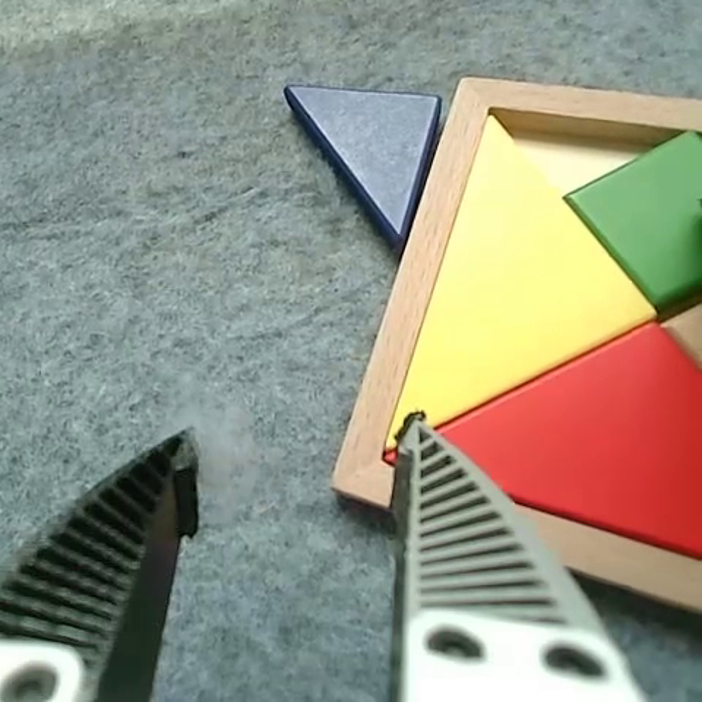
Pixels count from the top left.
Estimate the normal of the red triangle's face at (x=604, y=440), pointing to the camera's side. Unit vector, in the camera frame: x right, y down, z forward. [-0.10, -0.34, -0.93]
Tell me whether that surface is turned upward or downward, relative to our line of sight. Up
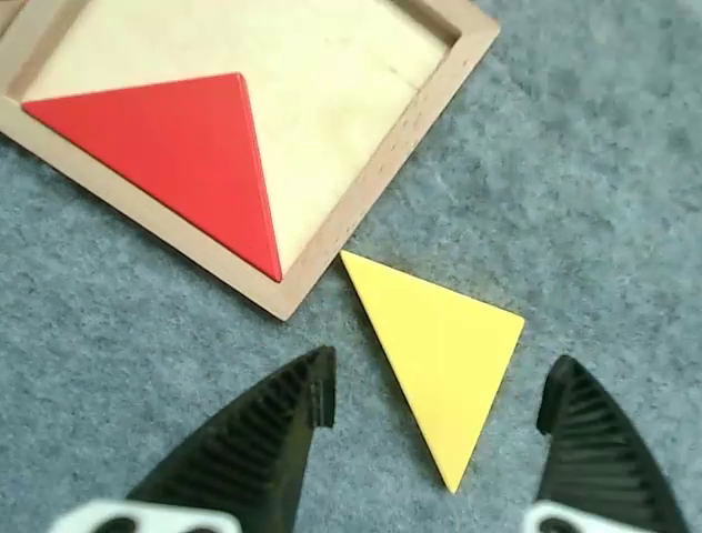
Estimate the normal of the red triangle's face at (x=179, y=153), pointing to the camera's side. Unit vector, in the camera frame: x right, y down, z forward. [0.09, 0.06, -0.99]
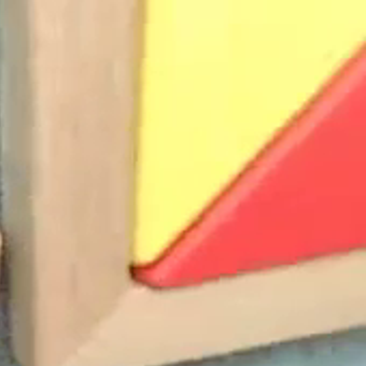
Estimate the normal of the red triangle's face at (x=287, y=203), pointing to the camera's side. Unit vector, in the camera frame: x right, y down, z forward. [0.45, 0.36, -0.81]
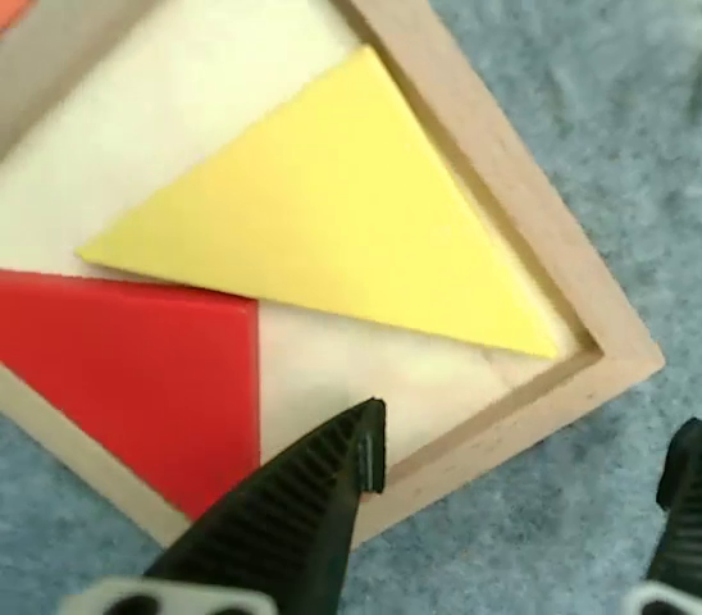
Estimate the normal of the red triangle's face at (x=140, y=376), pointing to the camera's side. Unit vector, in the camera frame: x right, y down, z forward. [-0.08, 0.39, -0.92]
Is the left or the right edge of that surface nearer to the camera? Right
